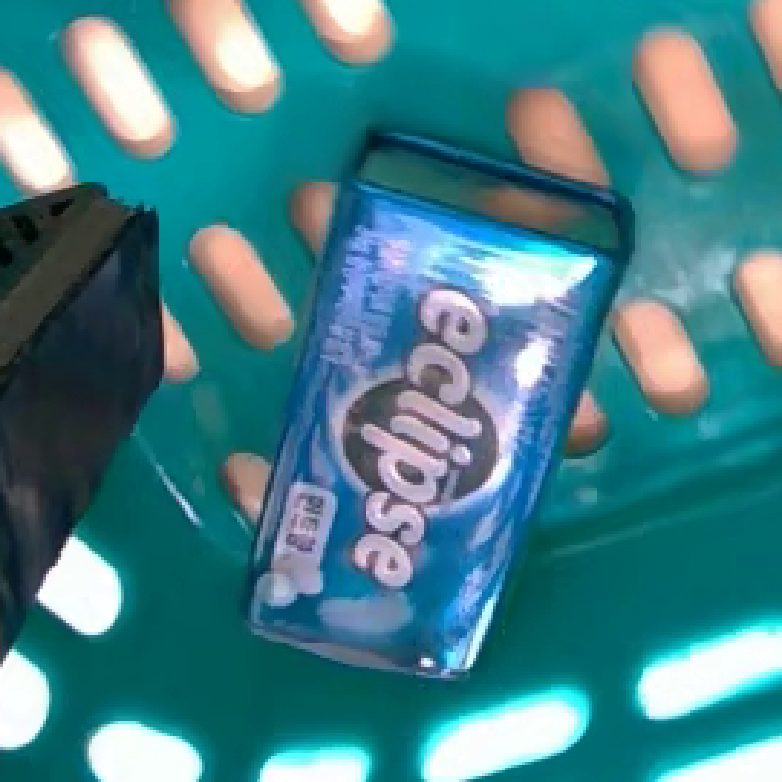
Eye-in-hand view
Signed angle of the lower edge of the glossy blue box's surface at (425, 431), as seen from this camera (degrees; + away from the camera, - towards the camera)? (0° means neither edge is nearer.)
32
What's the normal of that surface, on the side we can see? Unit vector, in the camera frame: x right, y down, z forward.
[-0.16, 0.49, -0.86]
